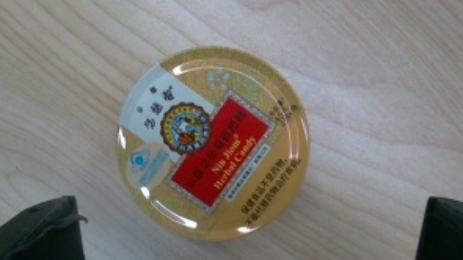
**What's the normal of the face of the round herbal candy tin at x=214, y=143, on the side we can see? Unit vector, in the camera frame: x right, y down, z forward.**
x=0.04, y=-0.01, z=-1.00

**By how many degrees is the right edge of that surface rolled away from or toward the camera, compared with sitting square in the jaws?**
0°

